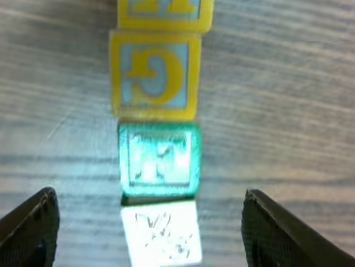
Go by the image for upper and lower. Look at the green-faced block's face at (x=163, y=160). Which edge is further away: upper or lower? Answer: Lower
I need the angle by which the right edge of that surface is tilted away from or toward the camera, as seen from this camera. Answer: 0 deg
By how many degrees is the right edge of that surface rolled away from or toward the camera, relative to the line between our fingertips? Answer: 2 deg toward
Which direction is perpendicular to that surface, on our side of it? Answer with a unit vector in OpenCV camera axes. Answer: x=0.05, y=0.42, z=-0.91
